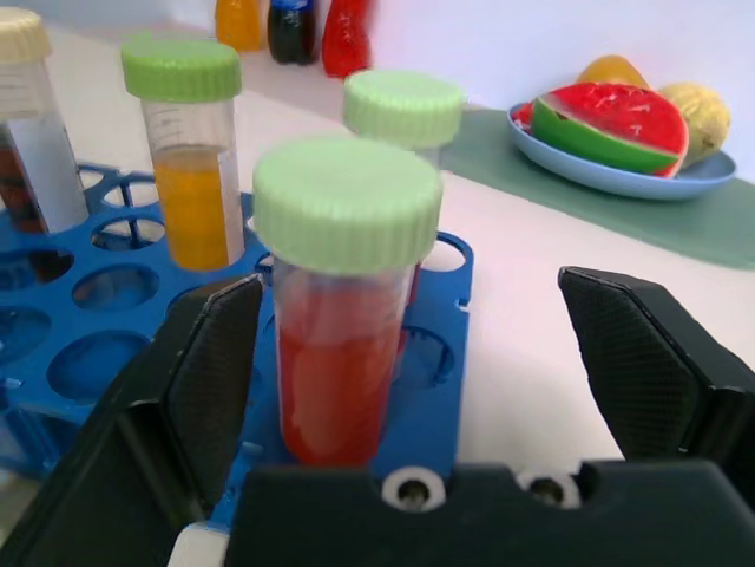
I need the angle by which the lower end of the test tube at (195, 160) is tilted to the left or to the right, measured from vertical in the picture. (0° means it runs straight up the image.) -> Right by 8°.
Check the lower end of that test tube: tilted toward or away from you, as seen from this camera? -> Away.
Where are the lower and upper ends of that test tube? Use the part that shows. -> (210, 270) and (177, 36)
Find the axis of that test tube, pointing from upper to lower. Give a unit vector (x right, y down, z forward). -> (-0.12, 0.74, 0.67)
